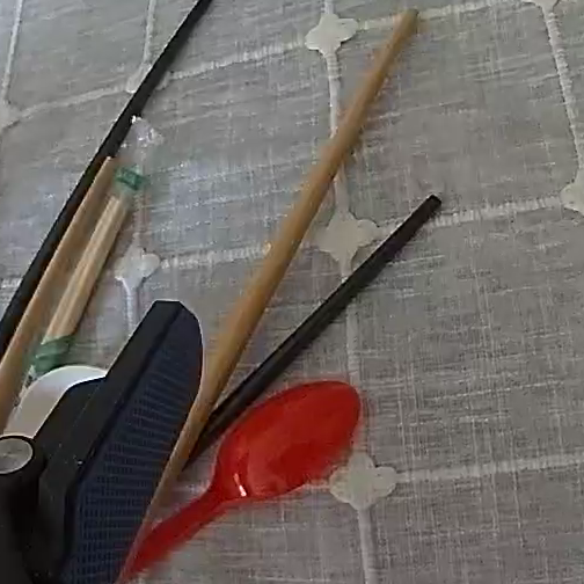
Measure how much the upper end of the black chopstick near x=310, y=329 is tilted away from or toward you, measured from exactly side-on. Toward by 7°
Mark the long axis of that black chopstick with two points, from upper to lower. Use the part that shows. x=438, y=197 and x=181, y=457
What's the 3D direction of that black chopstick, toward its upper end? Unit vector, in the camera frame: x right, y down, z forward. (0.70, -0.71, -0.10)
